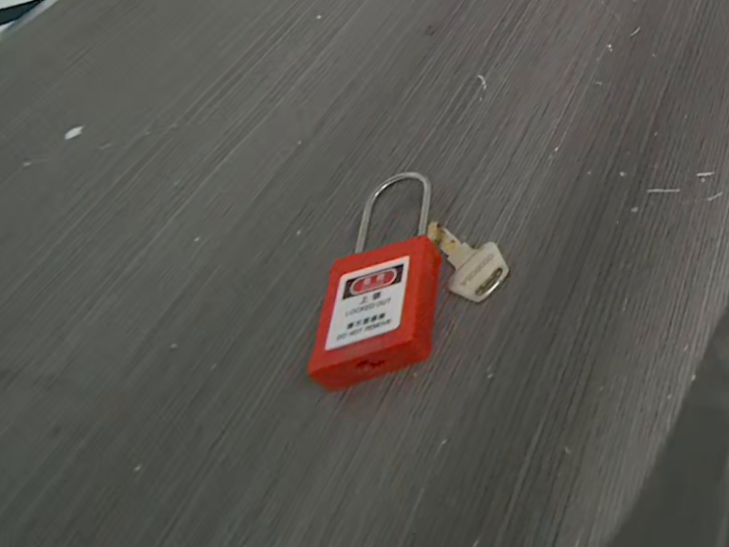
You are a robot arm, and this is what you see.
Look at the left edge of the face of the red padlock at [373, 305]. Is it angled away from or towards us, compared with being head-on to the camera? away
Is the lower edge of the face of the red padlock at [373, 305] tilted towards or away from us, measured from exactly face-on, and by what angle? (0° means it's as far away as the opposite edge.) towards by 29 degrees
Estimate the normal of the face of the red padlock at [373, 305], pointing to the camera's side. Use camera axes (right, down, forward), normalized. [-0.42, -0.48, -0.77]
